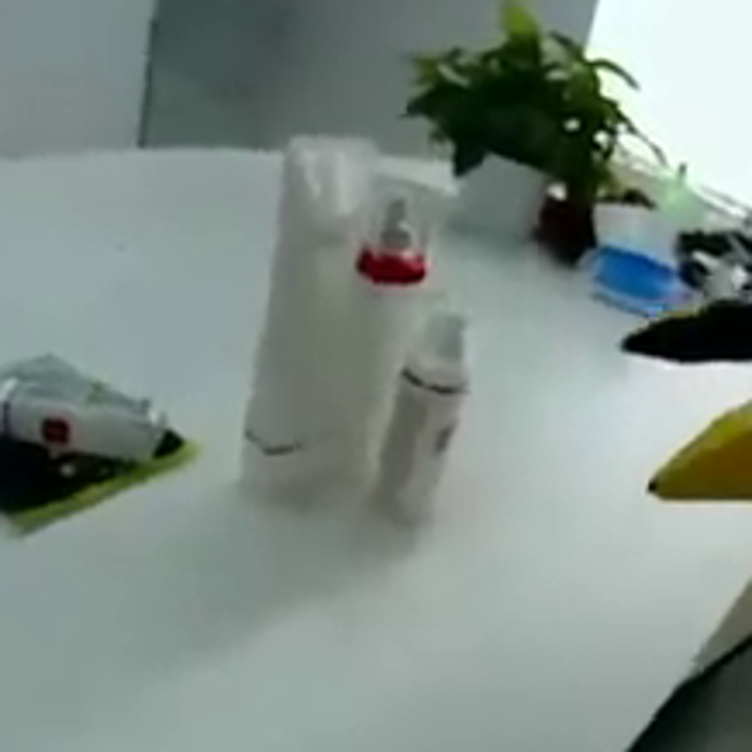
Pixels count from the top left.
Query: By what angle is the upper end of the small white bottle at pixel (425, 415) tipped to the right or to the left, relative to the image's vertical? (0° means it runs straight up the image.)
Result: 15° right
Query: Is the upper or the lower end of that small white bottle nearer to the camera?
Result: upper
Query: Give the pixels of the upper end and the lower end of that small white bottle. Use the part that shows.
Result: (451, 313) and (396, 518)
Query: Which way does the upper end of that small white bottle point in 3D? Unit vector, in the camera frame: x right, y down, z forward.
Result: (0.21, -0.91, -0.36)
